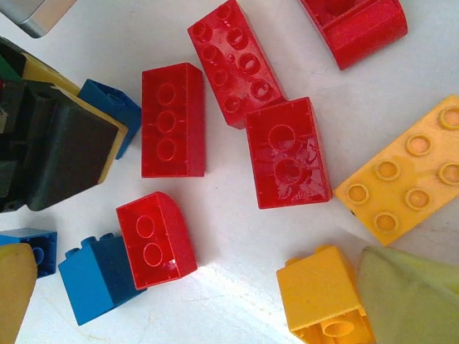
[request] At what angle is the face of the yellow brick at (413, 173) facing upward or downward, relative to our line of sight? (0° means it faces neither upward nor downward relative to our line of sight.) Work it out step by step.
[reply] Normal (right, down, forward): [-0.37, -0.02, -0.93]
Result: upward by 1 degree
